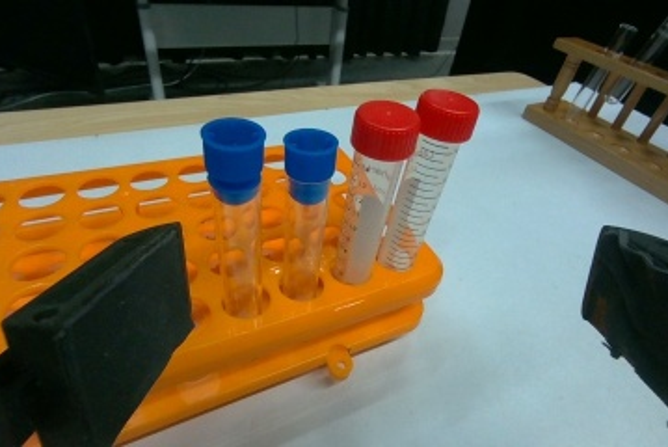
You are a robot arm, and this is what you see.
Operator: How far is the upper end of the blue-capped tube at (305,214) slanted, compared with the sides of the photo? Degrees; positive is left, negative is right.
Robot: -5
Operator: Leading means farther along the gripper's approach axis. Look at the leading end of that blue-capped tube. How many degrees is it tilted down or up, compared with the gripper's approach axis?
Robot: 65 degrees down
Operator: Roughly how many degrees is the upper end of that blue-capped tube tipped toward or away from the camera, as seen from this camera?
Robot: 44 degrees toward the camera
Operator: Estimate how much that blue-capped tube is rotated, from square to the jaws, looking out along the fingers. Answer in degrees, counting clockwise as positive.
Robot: 8
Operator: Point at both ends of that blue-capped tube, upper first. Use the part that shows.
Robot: (312,129) and (298,299)
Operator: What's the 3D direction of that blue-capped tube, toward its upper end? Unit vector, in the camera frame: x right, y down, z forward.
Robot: x=0.11, y=-0.73, z=-0.68
